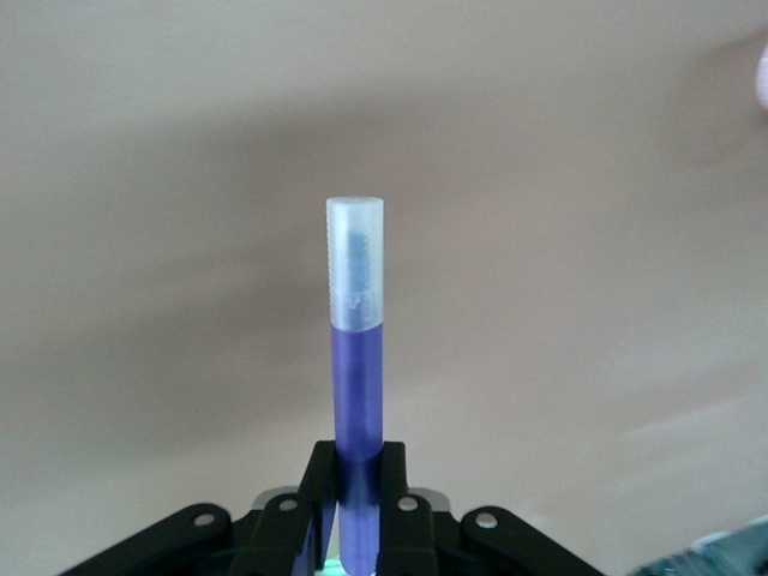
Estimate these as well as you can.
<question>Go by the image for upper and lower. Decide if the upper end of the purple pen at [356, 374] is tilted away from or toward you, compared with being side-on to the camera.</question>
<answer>toward me</answer>
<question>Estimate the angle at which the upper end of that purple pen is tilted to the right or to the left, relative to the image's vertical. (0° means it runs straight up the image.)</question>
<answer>to the left by 1°</answer>
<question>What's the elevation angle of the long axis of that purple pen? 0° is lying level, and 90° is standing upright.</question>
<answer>17°</answer>
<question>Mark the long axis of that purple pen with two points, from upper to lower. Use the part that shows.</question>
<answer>[353, 197] and [360, 575]</answer>
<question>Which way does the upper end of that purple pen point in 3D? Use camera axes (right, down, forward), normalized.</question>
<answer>[-0.01, -0.98, -0.19]</answer>
